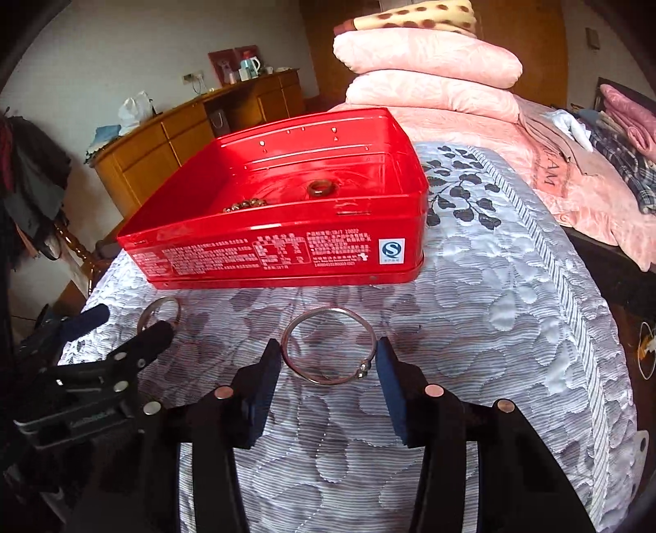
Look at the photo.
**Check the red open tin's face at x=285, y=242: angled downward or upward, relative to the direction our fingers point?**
down

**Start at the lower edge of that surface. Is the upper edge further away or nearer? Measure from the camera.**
nearer

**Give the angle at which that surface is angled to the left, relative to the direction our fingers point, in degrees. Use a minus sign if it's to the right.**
7

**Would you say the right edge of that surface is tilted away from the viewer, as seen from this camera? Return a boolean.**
false

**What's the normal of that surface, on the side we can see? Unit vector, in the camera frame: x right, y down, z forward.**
x=-0.09, y=0.73, z=-0.68

